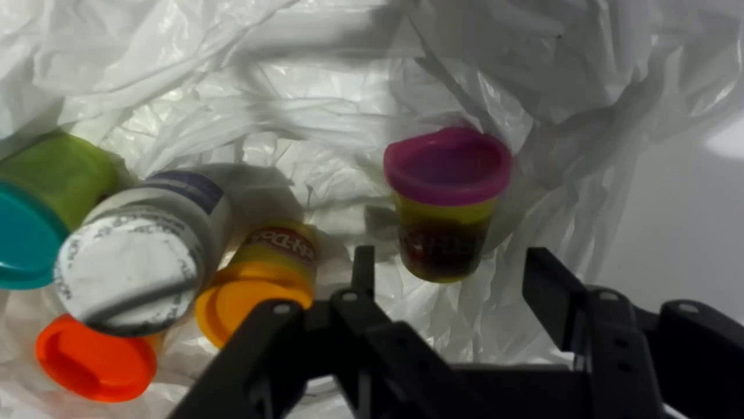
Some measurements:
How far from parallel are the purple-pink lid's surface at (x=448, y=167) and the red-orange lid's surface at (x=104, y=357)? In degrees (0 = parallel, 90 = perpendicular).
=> 75°.
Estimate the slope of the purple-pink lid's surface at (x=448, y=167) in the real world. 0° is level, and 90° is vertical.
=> 79°.
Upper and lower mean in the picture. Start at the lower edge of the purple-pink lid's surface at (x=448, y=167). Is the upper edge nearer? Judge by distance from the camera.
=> No.
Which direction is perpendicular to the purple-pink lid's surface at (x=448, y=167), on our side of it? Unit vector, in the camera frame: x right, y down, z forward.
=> [-0.11, -0.75, -0.65]
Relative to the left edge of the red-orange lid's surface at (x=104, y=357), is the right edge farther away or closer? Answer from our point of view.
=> Closer.
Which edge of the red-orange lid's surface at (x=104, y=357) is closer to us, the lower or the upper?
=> The upper edge.
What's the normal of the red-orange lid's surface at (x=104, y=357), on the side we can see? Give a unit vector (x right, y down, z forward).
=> [-0.07, 0.44, -0.89]
